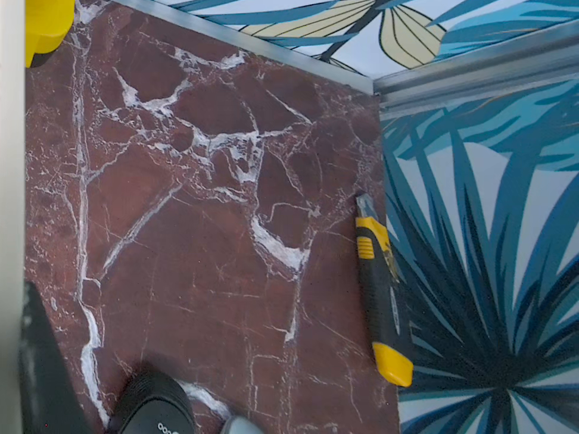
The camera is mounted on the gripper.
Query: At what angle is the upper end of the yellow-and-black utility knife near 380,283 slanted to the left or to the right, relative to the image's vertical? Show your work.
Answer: Ends: upper 363,193; lower 399,385
Result: 11° left.
